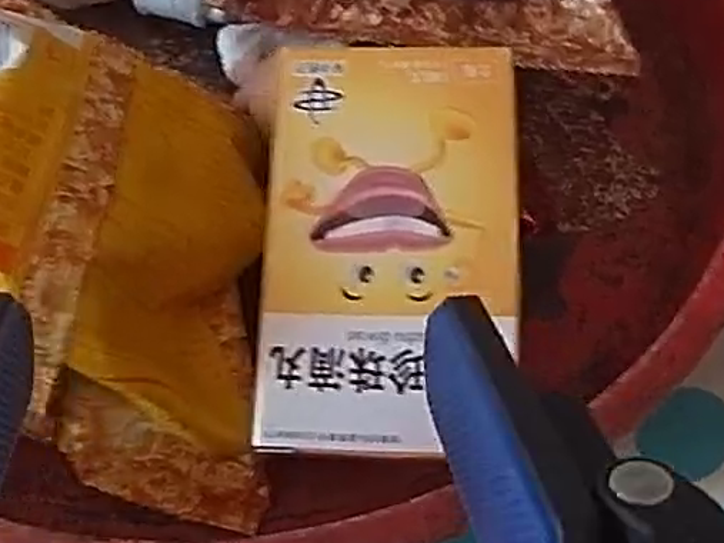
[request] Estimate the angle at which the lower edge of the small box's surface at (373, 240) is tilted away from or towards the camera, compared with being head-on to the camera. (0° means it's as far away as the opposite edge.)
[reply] 14 deg towards
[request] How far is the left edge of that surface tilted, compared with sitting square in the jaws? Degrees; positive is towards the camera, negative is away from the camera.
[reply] -11
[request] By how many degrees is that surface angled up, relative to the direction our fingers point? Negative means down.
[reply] 41
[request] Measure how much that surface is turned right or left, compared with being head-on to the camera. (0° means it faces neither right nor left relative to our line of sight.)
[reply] 1 deg left
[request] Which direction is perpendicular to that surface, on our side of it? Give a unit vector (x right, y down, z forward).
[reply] (-0.03, -0.22, -0.98)
